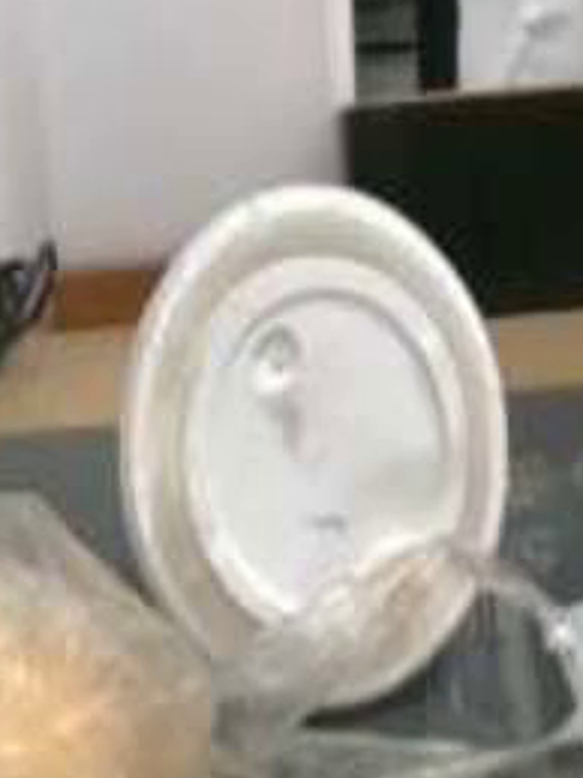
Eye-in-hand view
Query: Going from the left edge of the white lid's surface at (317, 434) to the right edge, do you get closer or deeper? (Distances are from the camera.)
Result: deeper
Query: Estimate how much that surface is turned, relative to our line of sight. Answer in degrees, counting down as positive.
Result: -5
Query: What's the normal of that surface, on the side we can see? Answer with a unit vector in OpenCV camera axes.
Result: [0.16, -0.11, -0.98]
